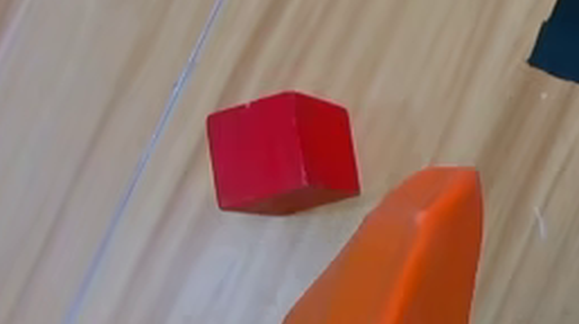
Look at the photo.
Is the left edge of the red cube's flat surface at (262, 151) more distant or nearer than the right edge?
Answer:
more distant
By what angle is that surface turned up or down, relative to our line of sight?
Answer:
up by 6 deg
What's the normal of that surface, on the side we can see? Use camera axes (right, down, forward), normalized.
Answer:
x=-0.60, y=-0.08, z=-0.80
